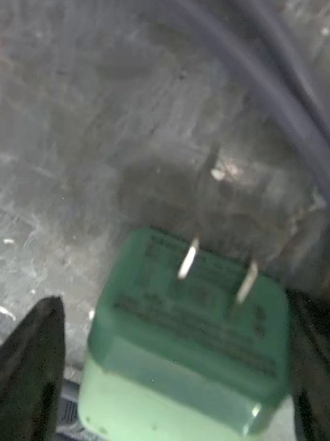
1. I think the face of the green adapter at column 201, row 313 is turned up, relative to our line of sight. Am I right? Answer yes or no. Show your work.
Normal (right, down, forward): x=0.18, y=-0.57, z=-0.80
Result: yes
